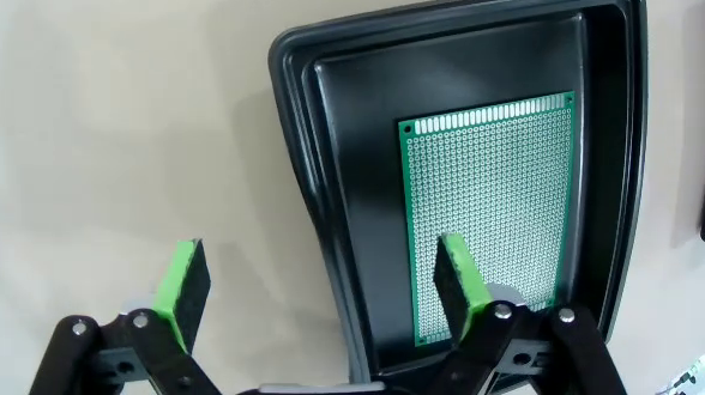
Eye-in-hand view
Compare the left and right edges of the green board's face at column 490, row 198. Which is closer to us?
Left
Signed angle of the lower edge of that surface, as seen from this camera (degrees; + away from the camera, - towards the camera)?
29
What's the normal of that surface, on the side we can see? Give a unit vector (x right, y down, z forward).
(0.14, 0.44, -0.89)
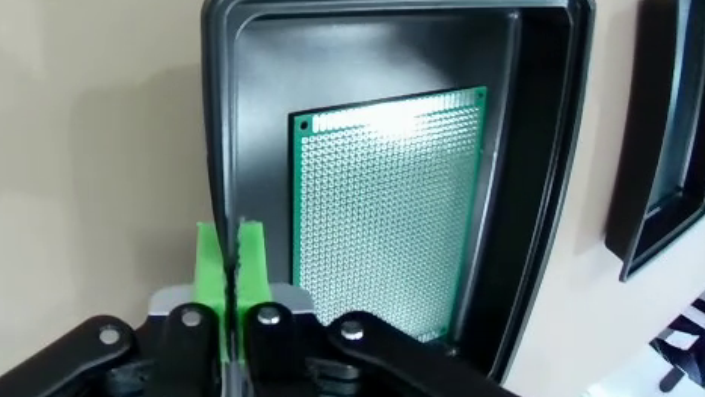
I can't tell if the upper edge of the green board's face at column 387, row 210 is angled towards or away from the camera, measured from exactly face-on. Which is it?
Towards
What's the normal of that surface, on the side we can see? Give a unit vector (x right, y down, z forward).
(0.47, 0.44, -0.77)
